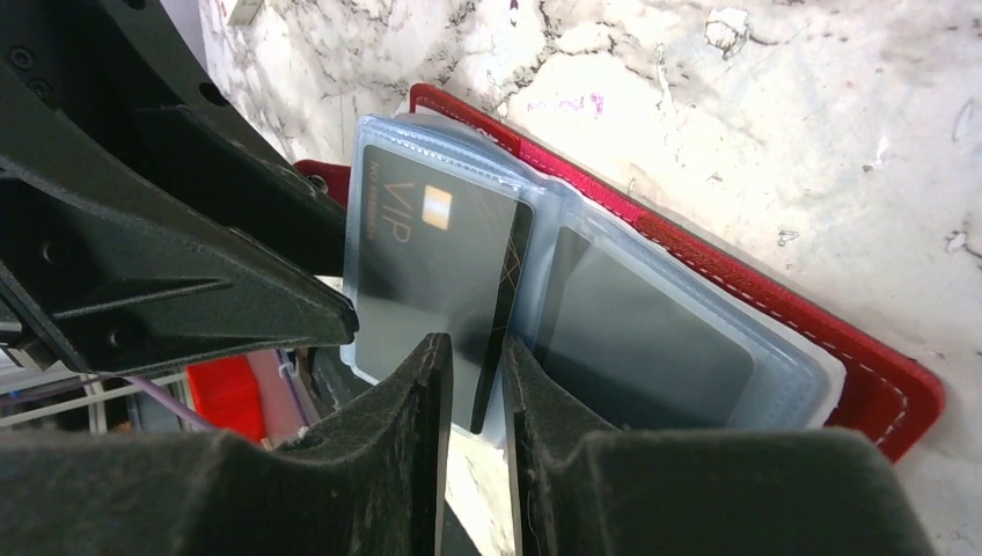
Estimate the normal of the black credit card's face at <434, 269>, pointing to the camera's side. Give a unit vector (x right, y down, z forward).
[-0.49, 0.37, -0.79]

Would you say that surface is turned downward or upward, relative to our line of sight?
Downward.

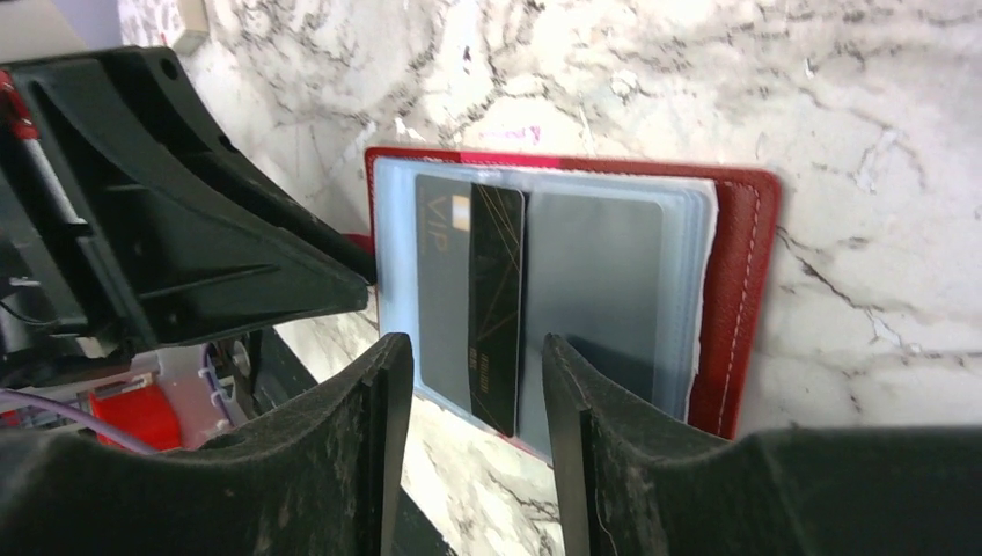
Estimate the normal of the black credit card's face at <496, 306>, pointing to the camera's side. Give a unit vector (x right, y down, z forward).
[-0.70, 0.18, -0.70]

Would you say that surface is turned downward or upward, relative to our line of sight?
Downward.

